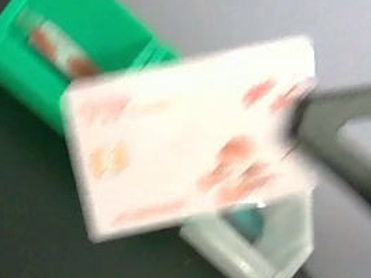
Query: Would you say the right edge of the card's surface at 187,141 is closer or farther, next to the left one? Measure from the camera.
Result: Farther
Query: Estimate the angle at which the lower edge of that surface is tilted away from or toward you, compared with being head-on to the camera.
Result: 5° away from me
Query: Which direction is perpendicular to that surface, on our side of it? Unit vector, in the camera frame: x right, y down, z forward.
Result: (0.20, 0.08, -0.98)
